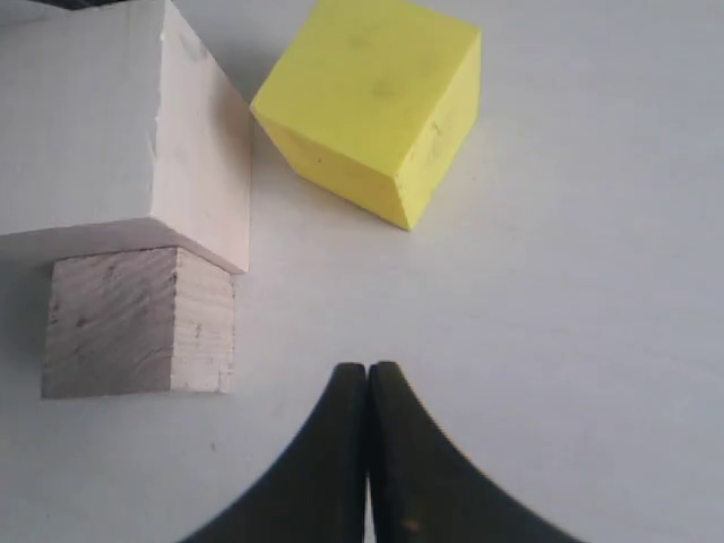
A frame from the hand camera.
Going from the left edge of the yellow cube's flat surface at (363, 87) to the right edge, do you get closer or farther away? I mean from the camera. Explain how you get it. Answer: Normal (right, down, forward): (-0.17, -0.23, -0.96)
Result: closer
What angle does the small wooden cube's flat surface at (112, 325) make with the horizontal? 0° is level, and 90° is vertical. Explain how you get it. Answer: Normal (right, down, forward): (-0.17, -0.23, -0.96)
Up: (-0.18, -0.23, -0.96)
Result: 1°
